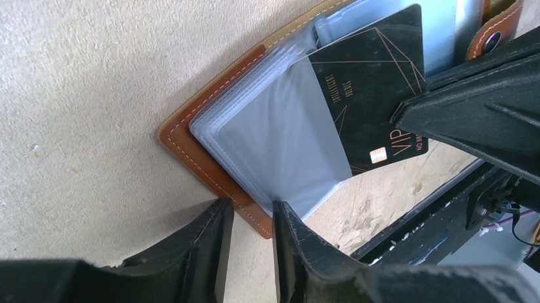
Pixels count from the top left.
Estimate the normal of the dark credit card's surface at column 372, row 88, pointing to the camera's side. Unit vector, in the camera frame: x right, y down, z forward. x=0.10, y=0.61, z=-0.78
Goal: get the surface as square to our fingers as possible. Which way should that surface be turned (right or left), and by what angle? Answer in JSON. {"turn": "left", "degrees": 5}
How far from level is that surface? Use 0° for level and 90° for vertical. 27°
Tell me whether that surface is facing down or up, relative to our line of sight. down
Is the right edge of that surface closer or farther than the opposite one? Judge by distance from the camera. farther
